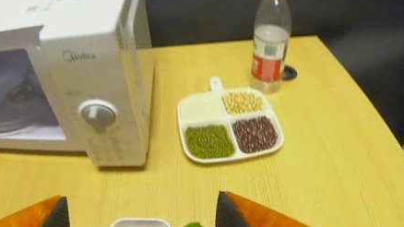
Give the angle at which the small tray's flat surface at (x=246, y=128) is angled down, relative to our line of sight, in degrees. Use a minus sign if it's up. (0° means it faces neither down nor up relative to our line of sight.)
-41
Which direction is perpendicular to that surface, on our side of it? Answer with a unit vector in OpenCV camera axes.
x=-0.03, y=-0.70, z=-0.71
